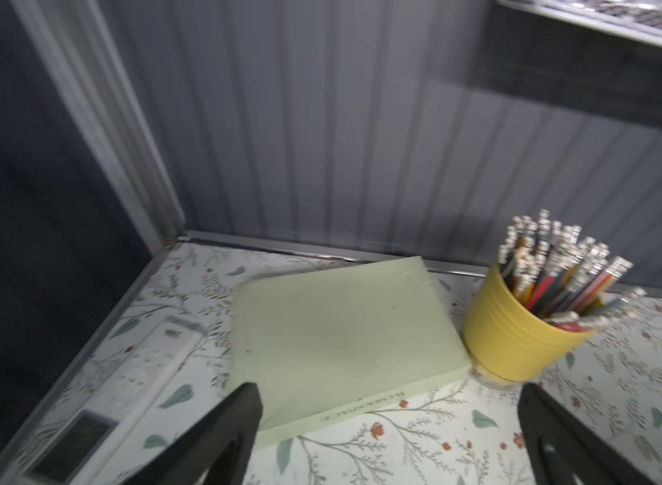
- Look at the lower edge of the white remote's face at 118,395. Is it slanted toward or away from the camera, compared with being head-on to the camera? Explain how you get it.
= Normal (right, down, forward): x=0.04, y=-0.70, z=-0.71
Result: toward the camera
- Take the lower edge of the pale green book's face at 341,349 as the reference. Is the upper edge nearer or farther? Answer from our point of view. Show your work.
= Normal (right, down, forward): x=0.03, y=-0.69, z=-0.72
Result: farther
